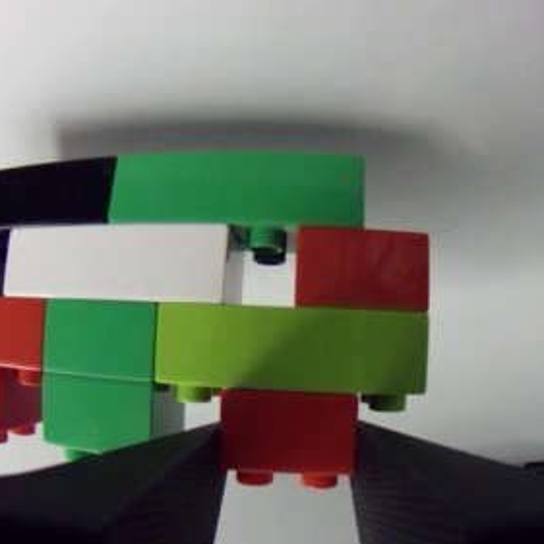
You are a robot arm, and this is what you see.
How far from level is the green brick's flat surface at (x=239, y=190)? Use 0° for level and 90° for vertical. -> 68 degrees
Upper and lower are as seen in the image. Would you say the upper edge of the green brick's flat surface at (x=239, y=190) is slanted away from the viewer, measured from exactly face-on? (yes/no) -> yes
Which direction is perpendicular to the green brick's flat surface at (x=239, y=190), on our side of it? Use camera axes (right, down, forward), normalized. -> (-0.05, -0.19, -0.98)
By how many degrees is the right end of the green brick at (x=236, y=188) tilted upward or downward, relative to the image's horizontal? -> 0 degrees
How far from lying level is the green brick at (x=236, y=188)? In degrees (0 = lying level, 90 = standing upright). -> 4 degrees
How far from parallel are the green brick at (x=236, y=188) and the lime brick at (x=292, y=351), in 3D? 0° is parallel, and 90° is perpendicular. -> 1 degree
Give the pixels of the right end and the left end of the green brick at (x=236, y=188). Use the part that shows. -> (x=364, y=191) and (x=108, y=191)
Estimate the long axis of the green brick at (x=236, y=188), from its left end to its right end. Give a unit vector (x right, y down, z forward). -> (1.00, 0.03, -0.05)
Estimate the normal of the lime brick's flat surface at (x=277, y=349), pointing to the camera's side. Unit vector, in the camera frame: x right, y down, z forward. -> (-0.05, -0.20, -0.98)
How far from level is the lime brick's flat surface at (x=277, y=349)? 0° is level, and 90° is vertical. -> 69 degrees
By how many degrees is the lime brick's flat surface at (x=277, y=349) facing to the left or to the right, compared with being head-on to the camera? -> to the left by 2 degrees
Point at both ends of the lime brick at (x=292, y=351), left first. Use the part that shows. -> (x=156, y=343) and (x=427, y=356)
